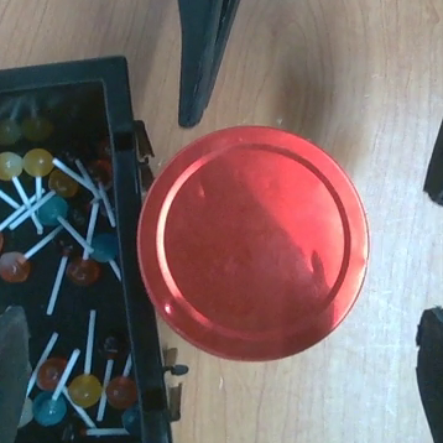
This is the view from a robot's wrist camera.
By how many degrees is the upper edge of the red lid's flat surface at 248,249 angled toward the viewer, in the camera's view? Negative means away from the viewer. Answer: -4
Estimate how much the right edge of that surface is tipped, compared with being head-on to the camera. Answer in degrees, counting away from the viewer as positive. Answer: 5
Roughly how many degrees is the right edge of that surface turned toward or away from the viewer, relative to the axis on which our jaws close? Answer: 3 degrees away from the viewer
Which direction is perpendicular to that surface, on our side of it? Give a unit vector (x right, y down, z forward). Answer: x=0.04, y=-0.13, z=-0.99
